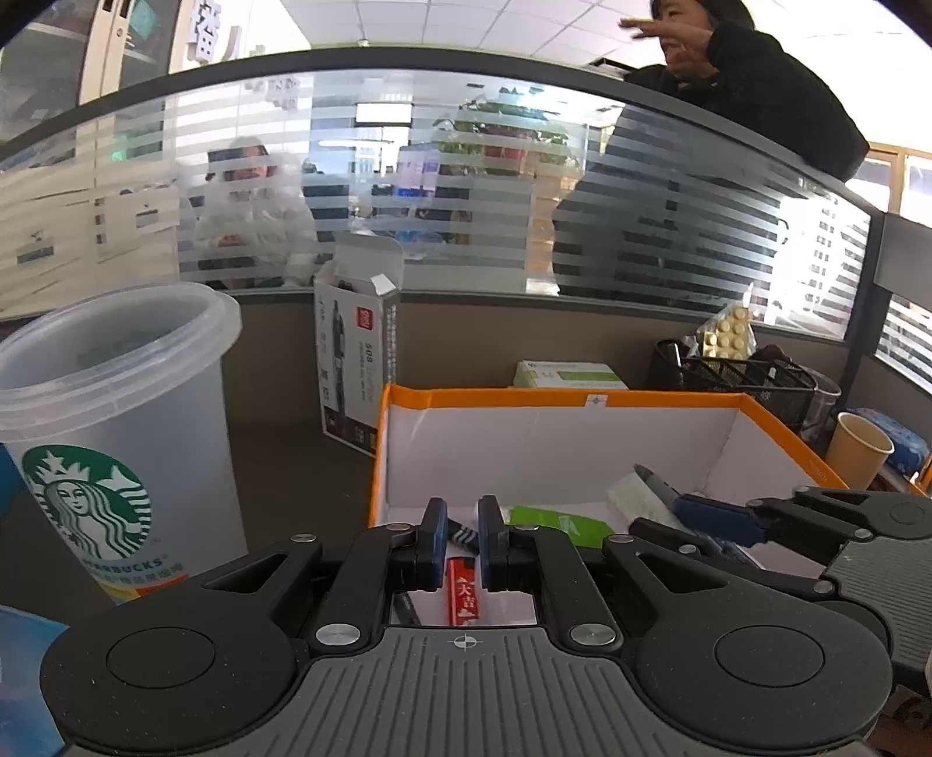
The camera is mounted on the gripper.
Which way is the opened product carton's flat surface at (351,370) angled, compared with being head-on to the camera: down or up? down
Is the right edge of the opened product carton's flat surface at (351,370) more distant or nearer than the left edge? nearer
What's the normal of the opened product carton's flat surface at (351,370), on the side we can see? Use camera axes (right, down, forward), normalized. [-0.50, 0.37, -0.78]
